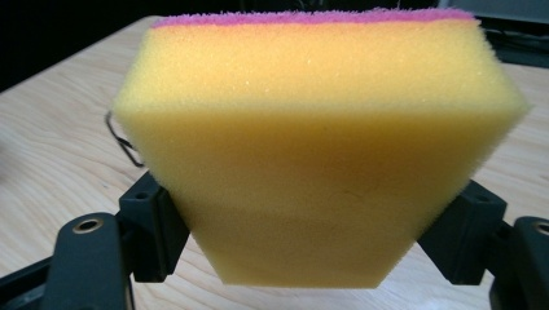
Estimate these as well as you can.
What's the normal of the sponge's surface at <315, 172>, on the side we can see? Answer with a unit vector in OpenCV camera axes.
[-0.07, 0.77, -0.63]

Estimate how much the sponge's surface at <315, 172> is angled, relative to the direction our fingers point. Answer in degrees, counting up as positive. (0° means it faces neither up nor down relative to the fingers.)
-33

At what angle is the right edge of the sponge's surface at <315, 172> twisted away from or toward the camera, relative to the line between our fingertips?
Toward by 4°

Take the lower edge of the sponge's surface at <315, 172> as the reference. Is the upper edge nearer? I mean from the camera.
Yes

